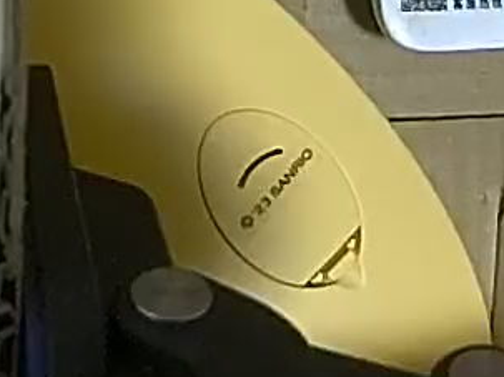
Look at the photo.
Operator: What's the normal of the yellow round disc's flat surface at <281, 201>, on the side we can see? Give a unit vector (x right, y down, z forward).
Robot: (0.35, 0.01, -0.94)
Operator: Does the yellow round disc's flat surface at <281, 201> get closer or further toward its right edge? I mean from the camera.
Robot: Further
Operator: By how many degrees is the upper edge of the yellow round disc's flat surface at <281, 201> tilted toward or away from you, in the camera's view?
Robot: Toward me by 1 deg
